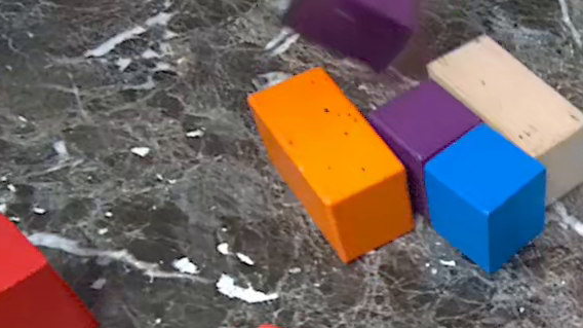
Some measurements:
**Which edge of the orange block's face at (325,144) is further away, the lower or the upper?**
the upper edge

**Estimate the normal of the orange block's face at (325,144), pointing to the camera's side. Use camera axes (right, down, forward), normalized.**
[-0.25, -0.70, -0.67]

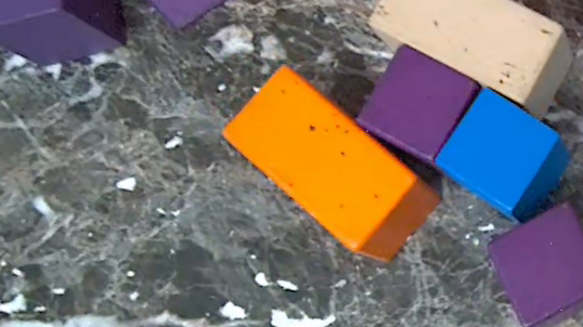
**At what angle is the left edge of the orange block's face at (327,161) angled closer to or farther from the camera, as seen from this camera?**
25° farther from the camera

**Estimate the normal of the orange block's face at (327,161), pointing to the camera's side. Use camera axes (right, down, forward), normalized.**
[-0.44, -0.21, -0.87]

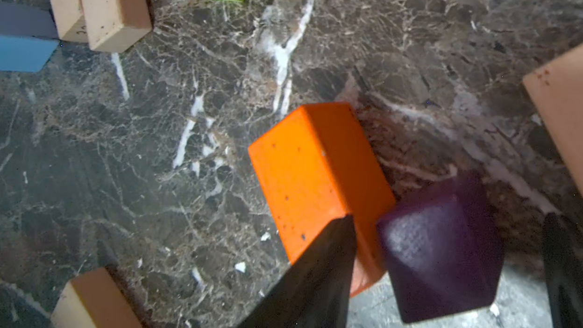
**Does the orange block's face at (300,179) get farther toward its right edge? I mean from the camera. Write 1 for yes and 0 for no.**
0

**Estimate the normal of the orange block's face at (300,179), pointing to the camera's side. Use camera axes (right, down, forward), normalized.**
[-0.67, 0.16, -0.72]

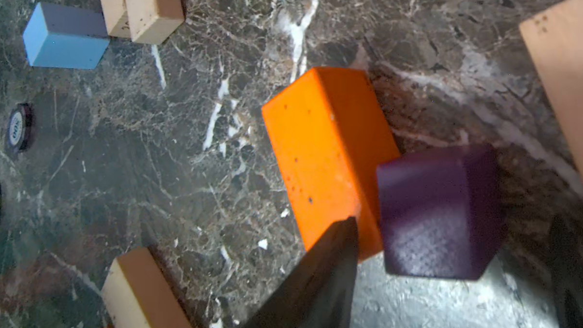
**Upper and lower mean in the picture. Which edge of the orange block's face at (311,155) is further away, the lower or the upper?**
the lower edge

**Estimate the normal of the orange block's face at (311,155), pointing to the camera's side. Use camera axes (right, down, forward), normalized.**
[-0.75, 0.14, -0.65]

